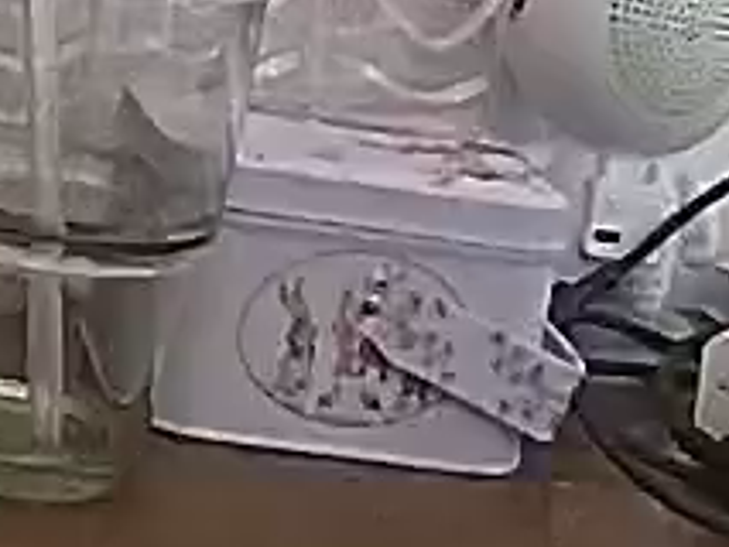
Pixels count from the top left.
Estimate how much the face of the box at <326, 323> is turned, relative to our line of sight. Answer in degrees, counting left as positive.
-18

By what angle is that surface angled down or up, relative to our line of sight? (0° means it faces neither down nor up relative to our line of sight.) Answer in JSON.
{"direction": "down", "degrees": 15}

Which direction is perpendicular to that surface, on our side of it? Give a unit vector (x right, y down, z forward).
[0.32, 0.22, -0.92]

